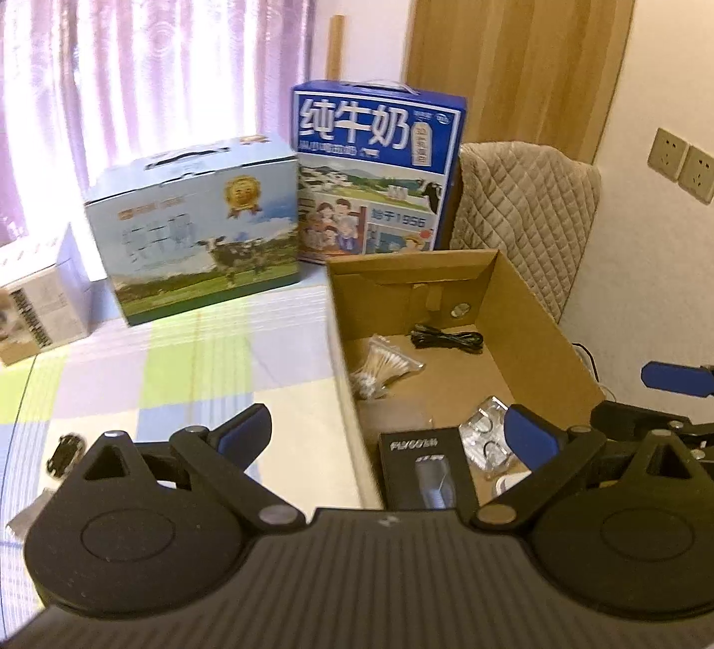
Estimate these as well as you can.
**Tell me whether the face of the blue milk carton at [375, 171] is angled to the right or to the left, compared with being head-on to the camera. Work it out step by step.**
Normal (right, down, forward): (-0.26, 0.66, -0.70)
Result: left

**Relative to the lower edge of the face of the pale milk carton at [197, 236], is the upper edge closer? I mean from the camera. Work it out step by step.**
Normal (right, down, forward): (0.41, 0.66, -0.63)
Result: yes

